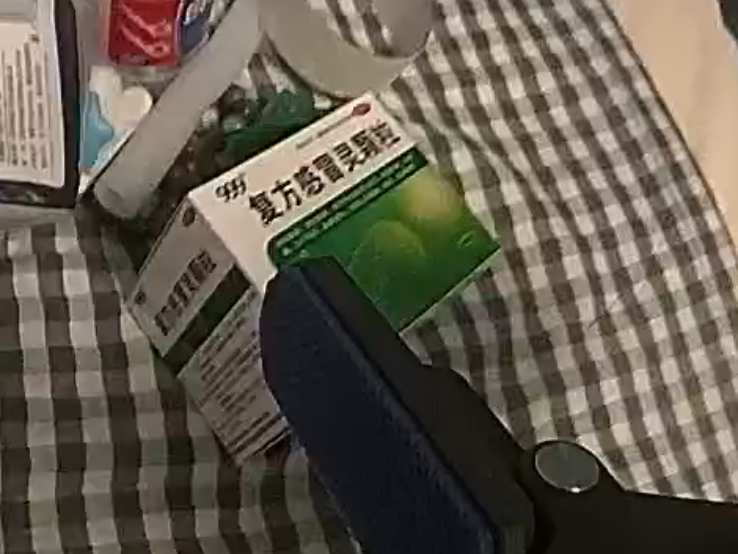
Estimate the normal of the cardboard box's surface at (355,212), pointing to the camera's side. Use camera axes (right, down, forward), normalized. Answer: x=0.43, y=-0.48, z=-0.76
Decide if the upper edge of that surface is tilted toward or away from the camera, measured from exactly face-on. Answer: away
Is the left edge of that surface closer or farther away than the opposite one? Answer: closer
